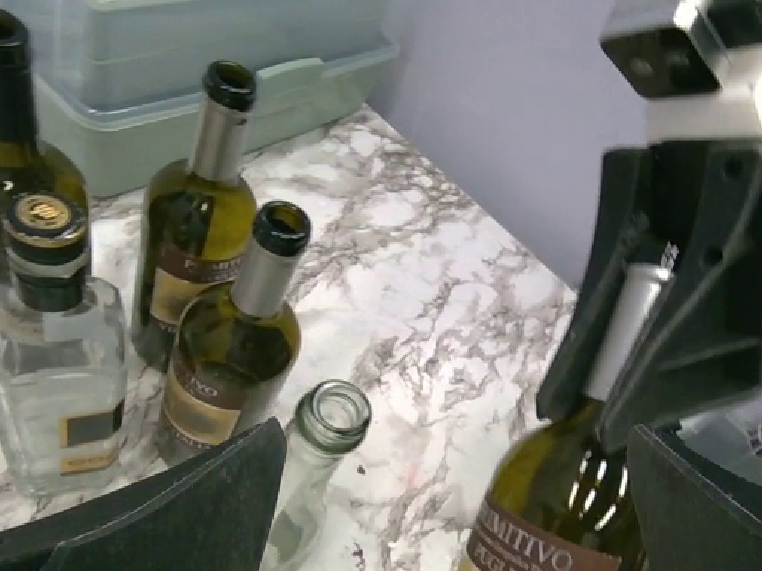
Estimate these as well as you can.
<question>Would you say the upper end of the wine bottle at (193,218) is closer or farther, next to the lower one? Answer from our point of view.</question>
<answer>closer</answer>
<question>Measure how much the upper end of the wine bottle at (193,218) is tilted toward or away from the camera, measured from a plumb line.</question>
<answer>8° away</answer>
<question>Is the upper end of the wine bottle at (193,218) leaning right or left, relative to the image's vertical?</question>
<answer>right</answer>
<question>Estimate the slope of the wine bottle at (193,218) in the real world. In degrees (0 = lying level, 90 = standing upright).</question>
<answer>79°</answer>
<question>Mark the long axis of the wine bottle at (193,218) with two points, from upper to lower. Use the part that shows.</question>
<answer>(252,72) and (136,363)</answer>
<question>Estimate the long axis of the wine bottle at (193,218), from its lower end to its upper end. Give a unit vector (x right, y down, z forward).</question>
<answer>(0.47, -0.65, -0.59)</answer>
